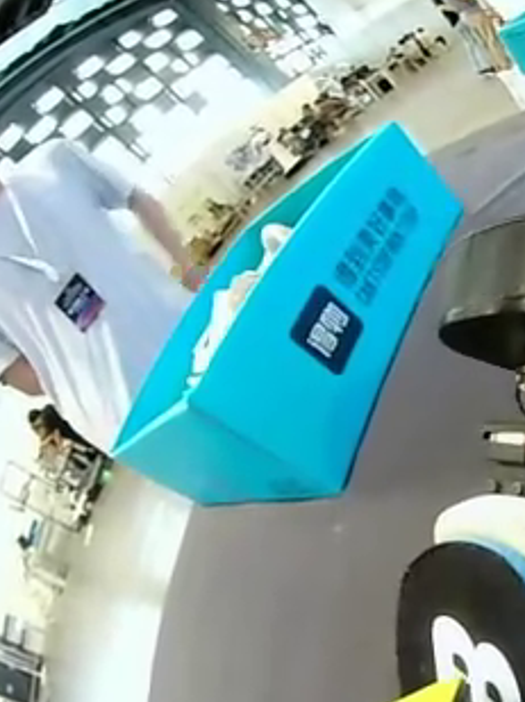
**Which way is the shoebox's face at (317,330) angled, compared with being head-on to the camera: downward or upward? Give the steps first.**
Normal (right, down, forward): x=0.47, y=-0.24, z=-0.85
Result: Up

